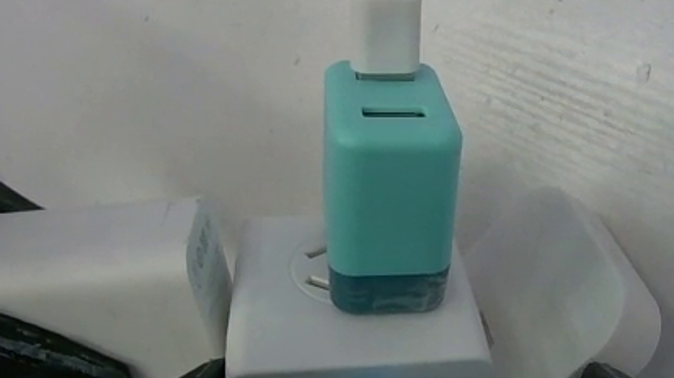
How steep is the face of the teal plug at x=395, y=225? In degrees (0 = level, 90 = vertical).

54°

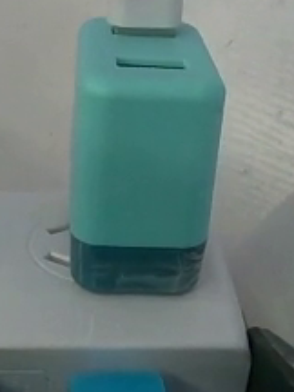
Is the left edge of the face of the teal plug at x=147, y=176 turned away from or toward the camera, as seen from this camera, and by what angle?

1° away from the camera

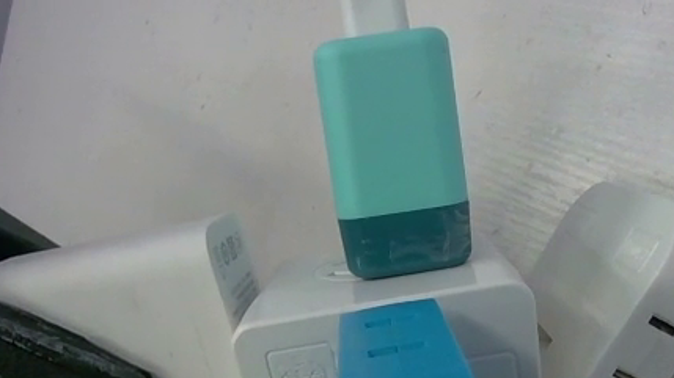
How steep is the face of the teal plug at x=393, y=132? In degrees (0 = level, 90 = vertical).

44°

